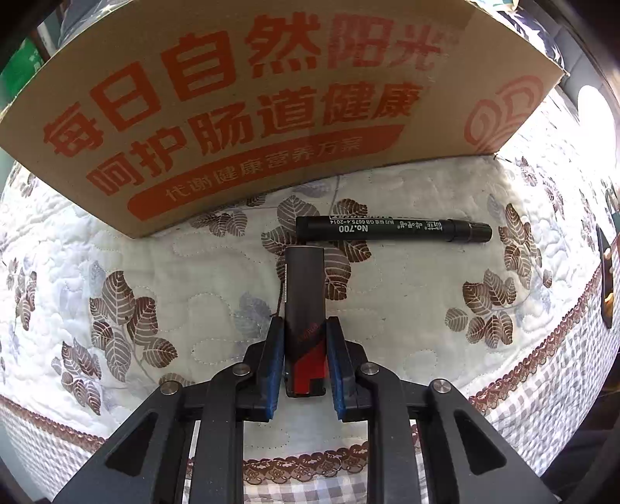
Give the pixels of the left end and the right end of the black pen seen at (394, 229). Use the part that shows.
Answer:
(296, 229) and (491, 233)
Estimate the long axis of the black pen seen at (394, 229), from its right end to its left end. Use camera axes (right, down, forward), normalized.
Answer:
[-1.00, 0.03, -0.09]
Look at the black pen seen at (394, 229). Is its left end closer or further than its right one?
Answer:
Closer.
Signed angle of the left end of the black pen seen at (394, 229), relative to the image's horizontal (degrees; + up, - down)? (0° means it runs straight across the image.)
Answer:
1
